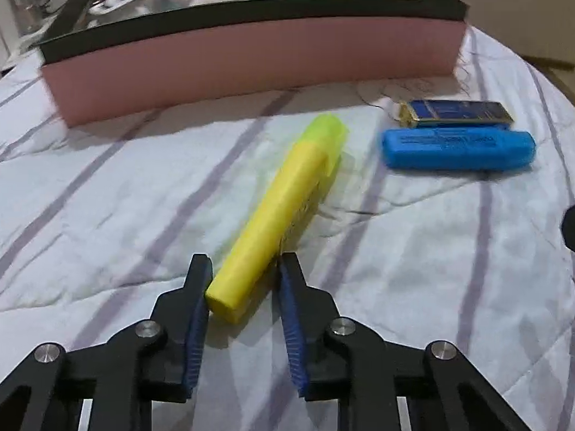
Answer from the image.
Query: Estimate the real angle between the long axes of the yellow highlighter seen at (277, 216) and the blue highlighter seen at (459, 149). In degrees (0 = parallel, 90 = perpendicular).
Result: 59 deg
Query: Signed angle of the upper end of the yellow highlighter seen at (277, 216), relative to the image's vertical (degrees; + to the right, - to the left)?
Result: 34
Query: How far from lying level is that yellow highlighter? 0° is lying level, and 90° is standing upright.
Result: 3 deg
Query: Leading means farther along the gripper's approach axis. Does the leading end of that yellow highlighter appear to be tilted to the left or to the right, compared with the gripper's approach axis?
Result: right
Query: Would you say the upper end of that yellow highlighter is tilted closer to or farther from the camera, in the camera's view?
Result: farther
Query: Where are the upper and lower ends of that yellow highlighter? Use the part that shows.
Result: (340, 119) and (210, 310)
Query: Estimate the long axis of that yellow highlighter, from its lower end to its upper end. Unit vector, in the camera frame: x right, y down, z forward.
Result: [0.48, -0.73, 0.48]
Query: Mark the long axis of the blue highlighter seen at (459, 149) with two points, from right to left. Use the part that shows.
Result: (535, 150) and (381, 150)
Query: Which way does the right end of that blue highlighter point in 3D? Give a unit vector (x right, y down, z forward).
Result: [1.00, -0.03, 0.04]
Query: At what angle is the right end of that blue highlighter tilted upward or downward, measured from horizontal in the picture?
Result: 0 deg
